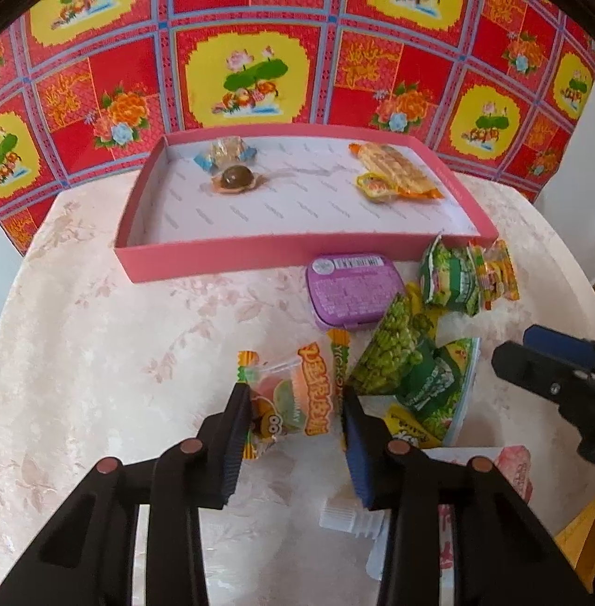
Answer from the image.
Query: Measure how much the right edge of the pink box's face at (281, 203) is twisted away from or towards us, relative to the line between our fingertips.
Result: away by 4 deg
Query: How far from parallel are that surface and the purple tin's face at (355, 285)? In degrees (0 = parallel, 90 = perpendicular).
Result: 1 deg
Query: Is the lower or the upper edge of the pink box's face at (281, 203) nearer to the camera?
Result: lower
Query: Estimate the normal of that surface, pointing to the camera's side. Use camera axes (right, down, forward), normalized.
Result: (0.10, -0.54, -0.84)
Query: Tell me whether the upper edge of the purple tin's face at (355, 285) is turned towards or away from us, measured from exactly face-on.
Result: away
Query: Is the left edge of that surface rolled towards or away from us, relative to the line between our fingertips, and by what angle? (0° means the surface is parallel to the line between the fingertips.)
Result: towards by 2 deg
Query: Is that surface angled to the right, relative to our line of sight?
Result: yes
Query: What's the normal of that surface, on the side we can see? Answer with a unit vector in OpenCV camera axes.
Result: (0.08, -0.53, -0.84)
